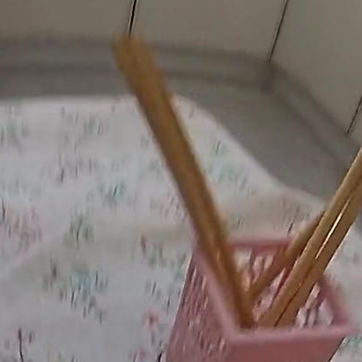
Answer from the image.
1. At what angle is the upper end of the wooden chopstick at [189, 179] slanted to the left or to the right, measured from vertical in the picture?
23 degrees to the left
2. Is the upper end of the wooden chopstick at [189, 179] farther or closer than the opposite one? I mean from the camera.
closer
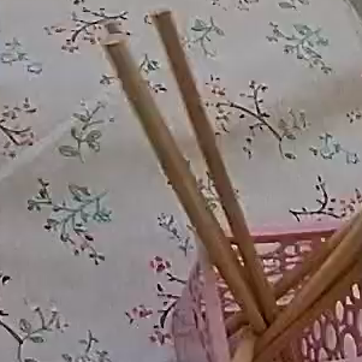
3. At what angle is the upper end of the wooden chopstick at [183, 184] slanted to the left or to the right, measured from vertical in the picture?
27 degrees to the left
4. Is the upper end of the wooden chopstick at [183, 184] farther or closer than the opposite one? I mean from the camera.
closer
